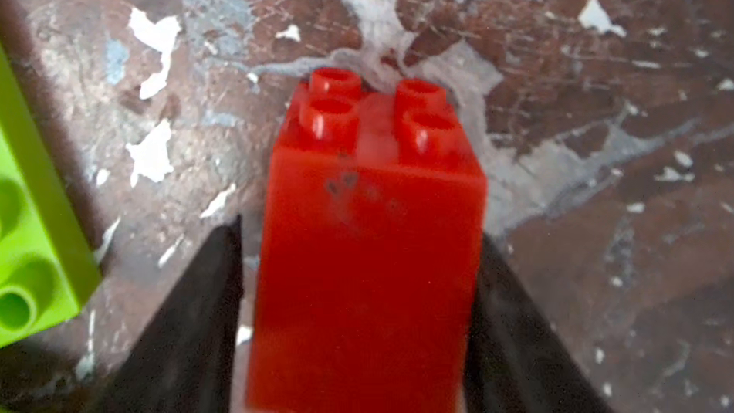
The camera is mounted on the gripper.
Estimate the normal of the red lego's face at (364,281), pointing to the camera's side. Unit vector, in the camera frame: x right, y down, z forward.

(0.01, 0.43, -0.90)

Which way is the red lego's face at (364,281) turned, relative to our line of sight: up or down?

Down.

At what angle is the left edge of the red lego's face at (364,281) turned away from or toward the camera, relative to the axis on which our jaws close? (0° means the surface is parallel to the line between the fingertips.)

Away from the camera by 3 deg.

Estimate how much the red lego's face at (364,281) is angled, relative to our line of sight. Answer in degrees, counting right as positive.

0

